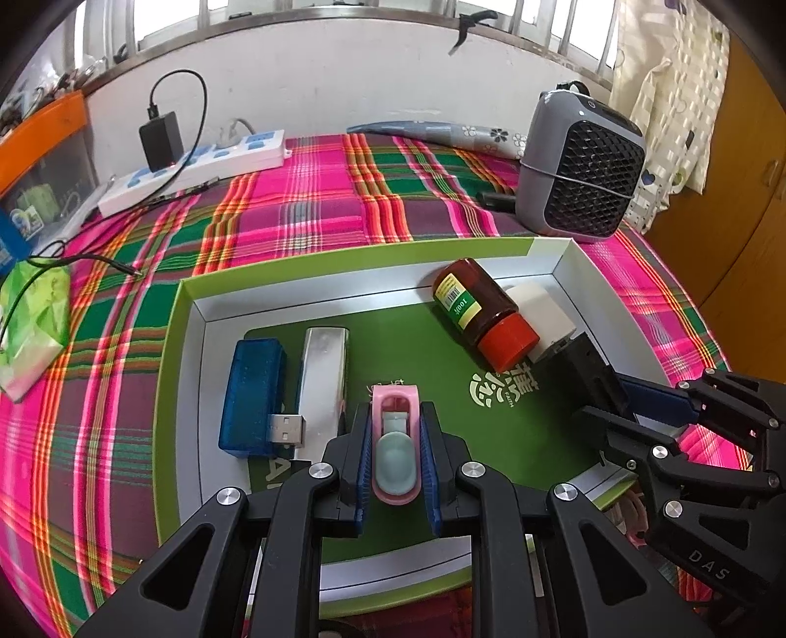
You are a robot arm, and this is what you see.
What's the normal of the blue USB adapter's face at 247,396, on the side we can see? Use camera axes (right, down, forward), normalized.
[0.08, -0.60, -0.80]

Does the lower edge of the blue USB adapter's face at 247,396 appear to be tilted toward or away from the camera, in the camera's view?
toward the camera

